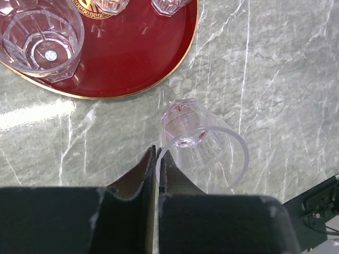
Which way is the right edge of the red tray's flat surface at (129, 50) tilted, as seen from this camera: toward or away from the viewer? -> away
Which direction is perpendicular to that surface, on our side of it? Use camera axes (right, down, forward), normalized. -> x=0.35, y=-0.02, z=-0.94
